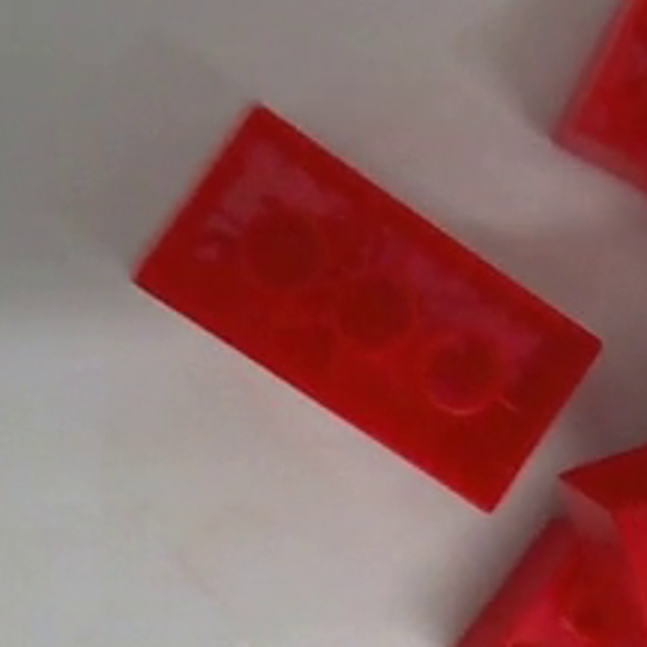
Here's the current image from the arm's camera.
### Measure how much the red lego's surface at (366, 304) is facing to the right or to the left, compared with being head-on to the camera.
5 degrees right

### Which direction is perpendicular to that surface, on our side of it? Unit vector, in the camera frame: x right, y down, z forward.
[0.04, 0.02, -1.00]

